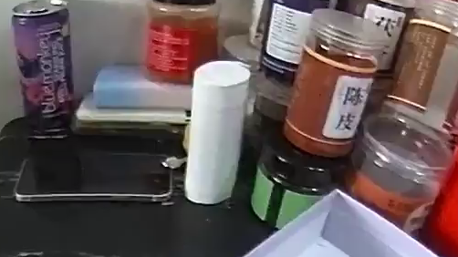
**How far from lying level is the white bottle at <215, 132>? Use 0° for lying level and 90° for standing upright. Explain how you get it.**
Ends: upper <221, 59>; lower <208, 204>
Axis, lower to upper (right, down, forward): x=0.10, y=-0.85, z=-0.51
Up: x=0.12, y=-0.85, z=-0.52
Result: 89°

